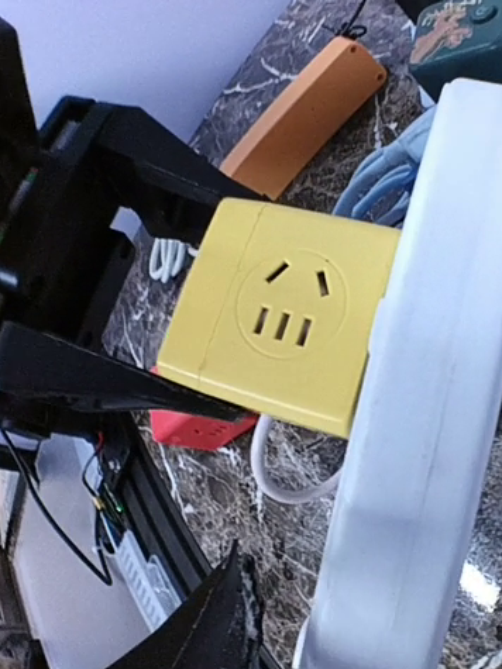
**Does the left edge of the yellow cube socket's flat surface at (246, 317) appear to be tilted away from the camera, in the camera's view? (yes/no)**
yes

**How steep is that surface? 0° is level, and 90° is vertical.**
28 deg

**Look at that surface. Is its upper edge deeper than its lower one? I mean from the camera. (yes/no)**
yes

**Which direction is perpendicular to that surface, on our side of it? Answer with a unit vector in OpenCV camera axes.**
(-0.37, -0.28, -0.89)

